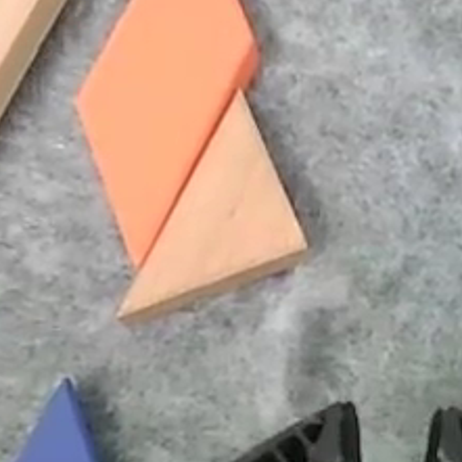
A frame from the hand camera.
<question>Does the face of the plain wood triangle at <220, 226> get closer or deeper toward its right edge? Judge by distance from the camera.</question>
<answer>Closer</answer>
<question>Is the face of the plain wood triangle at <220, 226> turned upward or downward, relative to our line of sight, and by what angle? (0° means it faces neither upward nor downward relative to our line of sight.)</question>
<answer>18° up</answer>
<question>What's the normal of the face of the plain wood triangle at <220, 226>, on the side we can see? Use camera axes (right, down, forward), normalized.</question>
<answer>(-0.14, -0.30, -0.94)</answer>
